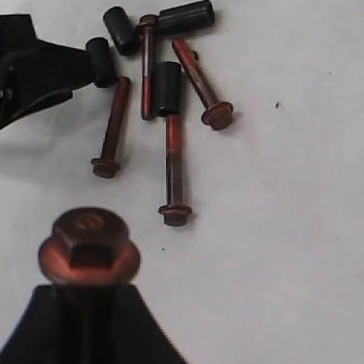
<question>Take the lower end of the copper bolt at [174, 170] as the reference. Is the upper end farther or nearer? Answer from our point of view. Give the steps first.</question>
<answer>Ends: upper [173, 113]; lower [176, 226]
Axis, lower to upper (right, down, forward): x=-0.02, y=-0.93, z=0.36
Result: Farther</answer>
